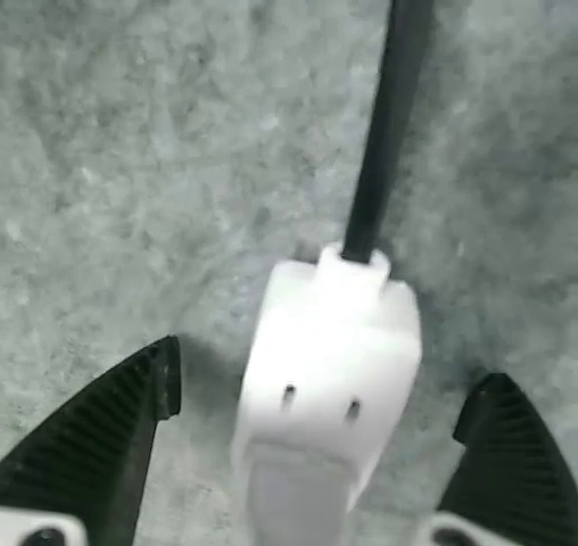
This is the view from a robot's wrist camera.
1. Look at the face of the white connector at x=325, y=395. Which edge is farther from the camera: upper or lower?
lower
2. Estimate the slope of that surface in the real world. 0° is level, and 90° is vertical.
5 deg
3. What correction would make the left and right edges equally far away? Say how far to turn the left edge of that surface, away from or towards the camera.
turn it 3 deg towards the camera
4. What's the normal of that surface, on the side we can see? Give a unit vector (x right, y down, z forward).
(-0.08, 0.42, -0.90)
